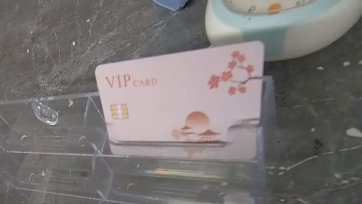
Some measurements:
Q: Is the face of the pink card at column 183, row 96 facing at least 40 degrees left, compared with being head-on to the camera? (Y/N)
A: N
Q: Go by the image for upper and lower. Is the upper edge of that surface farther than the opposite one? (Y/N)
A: N
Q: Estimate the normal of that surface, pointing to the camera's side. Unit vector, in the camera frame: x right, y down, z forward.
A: (-0.31, 0.39, -0.87)
